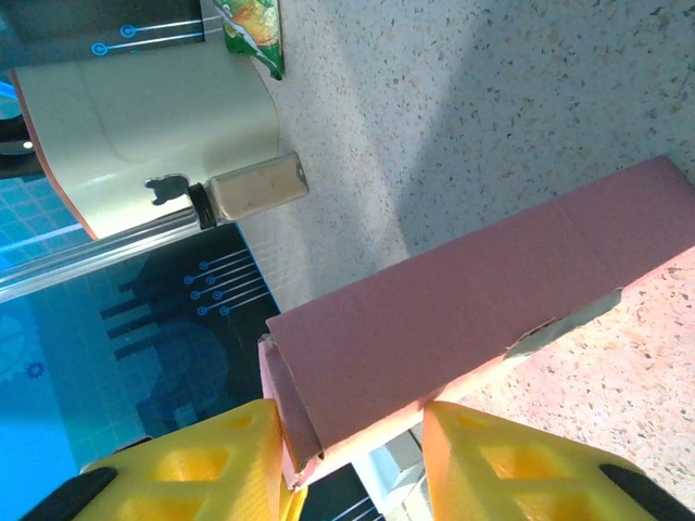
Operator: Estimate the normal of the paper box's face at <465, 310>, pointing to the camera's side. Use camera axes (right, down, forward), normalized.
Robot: x=0.11, y=-0.50, z=-0.86
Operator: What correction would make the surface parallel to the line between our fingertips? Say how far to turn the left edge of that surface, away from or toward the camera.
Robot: turn it away from the camera by 8°
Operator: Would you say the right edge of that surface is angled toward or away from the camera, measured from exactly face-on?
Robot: away
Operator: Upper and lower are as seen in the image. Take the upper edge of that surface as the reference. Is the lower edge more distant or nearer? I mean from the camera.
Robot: nearer
